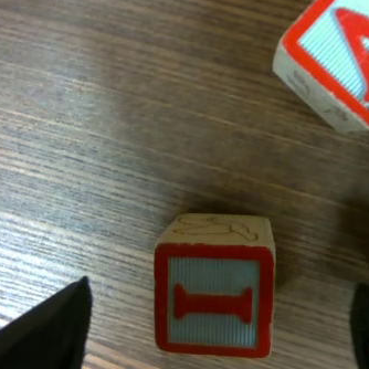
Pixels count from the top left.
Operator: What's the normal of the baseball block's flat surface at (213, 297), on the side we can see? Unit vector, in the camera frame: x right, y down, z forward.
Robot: [-0.17, 0.13, -0.98]
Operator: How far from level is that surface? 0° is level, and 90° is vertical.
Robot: 1 degree
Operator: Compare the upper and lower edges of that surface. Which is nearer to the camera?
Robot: Upper
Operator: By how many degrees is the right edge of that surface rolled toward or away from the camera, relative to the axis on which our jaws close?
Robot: 4 degrees toward
